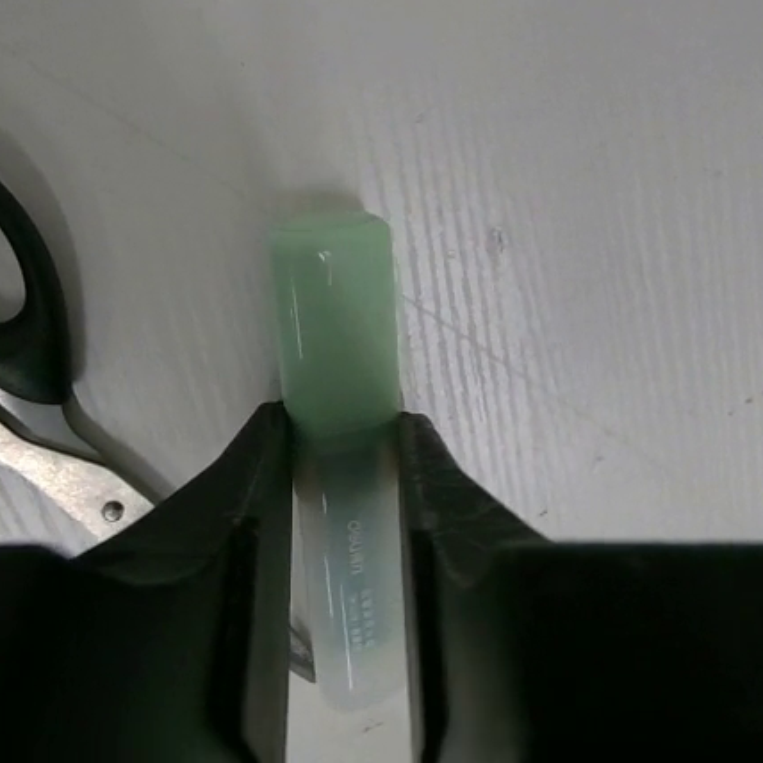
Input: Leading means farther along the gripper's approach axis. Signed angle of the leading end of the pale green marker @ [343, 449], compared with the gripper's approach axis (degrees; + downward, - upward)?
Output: -59
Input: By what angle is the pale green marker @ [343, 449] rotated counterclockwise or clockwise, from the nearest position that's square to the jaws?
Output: Counterclockwise by 1 deg
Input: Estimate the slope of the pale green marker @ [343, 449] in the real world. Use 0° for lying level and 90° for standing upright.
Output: 1 deg
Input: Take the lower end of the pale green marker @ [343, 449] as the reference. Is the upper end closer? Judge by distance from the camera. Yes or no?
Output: Yes
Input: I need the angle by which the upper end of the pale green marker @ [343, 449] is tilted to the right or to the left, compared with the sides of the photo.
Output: To the left by 3 deg
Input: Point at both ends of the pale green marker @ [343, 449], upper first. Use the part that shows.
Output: [331, 212] and [357, 708]
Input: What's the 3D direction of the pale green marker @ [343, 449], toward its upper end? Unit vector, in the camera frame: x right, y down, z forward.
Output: (-0.03, -0.92, -0.39)
